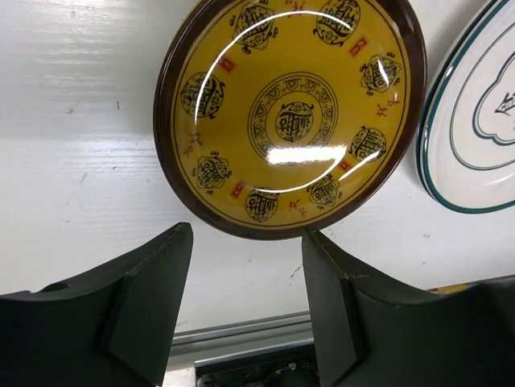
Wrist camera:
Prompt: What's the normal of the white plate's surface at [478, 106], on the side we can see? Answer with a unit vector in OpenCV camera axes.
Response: (0.27, 0.50, -0.82)

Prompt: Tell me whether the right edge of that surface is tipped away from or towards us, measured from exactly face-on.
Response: away

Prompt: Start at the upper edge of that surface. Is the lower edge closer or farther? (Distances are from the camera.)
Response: farther

